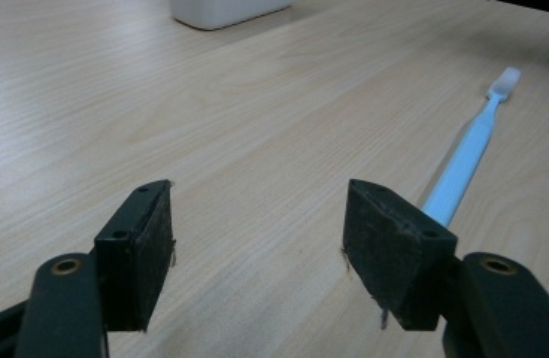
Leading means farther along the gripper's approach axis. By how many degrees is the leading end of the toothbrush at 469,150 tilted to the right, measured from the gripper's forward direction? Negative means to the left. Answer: 43
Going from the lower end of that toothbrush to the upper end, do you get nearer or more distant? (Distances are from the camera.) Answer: more distant
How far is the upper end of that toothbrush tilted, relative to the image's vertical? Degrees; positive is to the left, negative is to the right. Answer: -26
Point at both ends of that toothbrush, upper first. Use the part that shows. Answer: 510,67 and 434,222
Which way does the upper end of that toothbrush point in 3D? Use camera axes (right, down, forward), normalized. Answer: [0.57, -0.53, 0.63]
